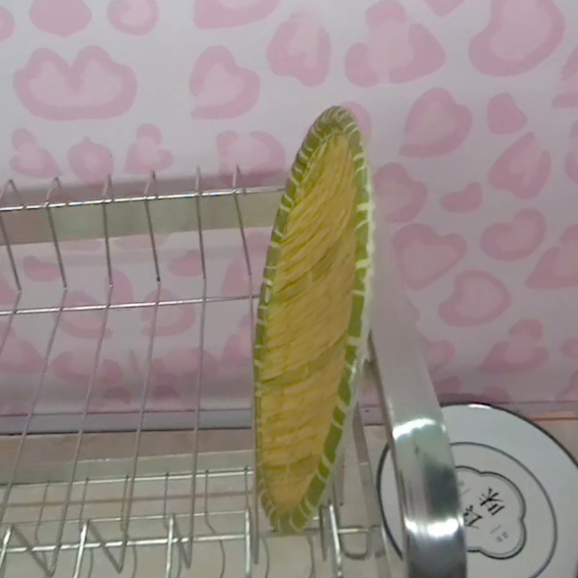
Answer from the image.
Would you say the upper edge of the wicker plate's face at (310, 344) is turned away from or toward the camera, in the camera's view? away
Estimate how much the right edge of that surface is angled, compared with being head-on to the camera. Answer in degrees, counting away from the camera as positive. -72
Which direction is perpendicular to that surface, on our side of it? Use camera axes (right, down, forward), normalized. [-0.94, -0.22, -0.26]
